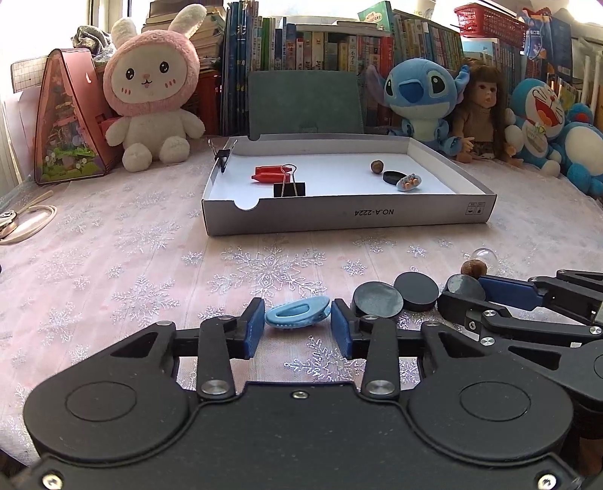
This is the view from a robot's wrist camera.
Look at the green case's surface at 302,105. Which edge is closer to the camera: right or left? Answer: left
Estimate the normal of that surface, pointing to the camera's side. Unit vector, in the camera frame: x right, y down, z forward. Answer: (0.14, 0.10, -0.98)
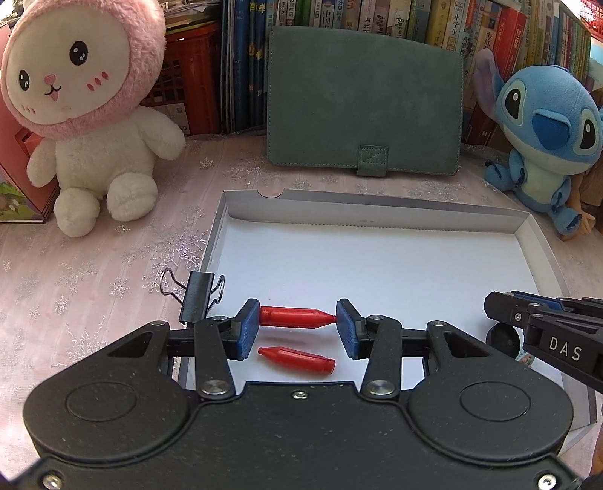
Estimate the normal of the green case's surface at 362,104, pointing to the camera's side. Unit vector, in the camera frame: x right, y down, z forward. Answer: (0.05, 0.39, -0.92)
